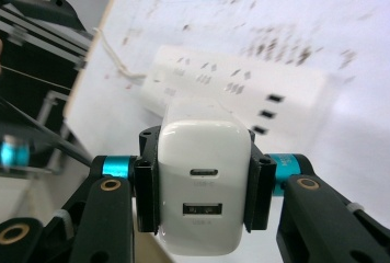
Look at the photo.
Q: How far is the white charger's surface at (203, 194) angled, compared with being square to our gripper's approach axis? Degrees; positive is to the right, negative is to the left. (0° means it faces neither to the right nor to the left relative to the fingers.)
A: -3
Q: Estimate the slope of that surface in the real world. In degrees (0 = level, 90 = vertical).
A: 51 degrees
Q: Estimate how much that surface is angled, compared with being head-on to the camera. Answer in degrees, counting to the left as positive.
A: -5
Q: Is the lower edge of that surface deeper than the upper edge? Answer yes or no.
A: yes
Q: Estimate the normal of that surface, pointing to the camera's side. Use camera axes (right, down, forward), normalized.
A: x=0.05, y=0.25, z=-0.97
